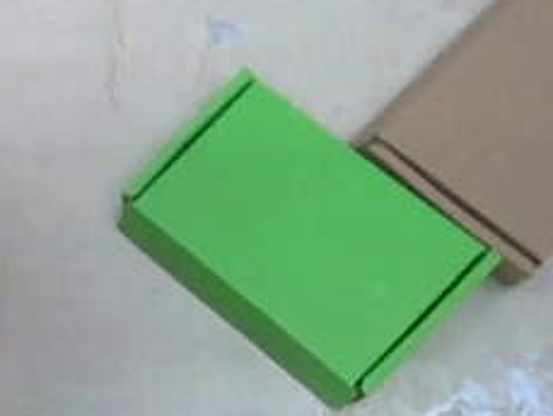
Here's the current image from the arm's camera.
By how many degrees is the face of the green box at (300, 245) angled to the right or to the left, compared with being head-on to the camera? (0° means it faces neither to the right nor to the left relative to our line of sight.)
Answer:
To the right by 12°
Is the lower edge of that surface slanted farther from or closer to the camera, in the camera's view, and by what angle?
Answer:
Closer to the camera by 19°
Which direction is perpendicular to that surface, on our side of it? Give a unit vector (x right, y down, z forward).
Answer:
(0.18, -0.36, -0.92)
